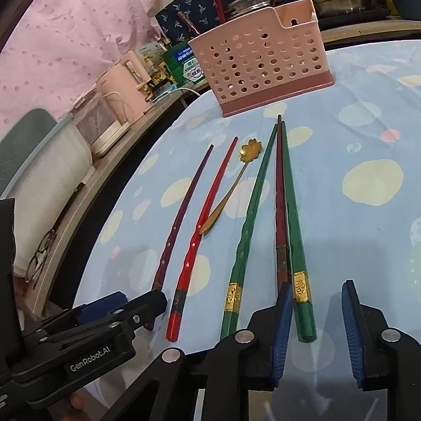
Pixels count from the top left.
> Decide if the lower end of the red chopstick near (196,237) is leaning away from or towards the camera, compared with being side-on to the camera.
Towards.
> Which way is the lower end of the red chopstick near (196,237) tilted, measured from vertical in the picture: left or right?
Left.
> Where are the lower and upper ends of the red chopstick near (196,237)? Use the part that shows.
(170,341) and (236,137)
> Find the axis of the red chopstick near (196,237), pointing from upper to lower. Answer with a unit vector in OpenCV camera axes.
x=-0.27, y=0.74, z=-0.61
